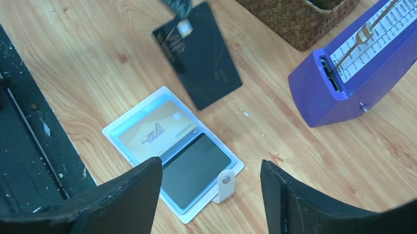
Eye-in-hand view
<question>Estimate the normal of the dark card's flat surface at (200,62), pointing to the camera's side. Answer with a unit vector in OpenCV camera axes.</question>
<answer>[0.31, 0.41, -0.86]</answer>
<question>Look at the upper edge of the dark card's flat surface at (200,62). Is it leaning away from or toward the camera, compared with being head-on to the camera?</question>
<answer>toward</answer>
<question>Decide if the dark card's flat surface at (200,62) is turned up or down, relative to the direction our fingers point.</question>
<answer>up</answer>
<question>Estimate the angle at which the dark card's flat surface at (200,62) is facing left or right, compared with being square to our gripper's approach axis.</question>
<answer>22° right</answer>
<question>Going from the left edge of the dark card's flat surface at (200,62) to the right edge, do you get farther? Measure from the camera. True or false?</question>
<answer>true</answer>
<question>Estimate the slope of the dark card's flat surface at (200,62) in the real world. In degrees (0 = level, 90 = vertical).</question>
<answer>52°</answer>
